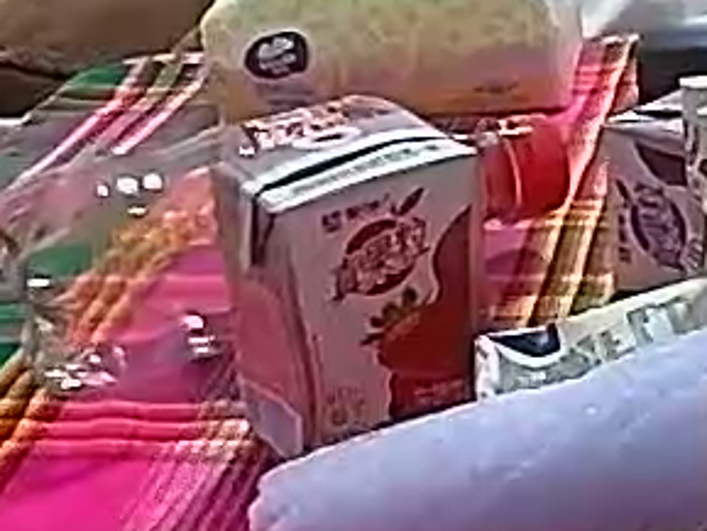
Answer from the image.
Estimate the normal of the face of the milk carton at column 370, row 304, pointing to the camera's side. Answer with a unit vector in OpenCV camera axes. (0.42, 0.41, -0.81)
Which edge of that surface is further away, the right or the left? right
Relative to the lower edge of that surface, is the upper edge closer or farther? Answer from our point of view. closer
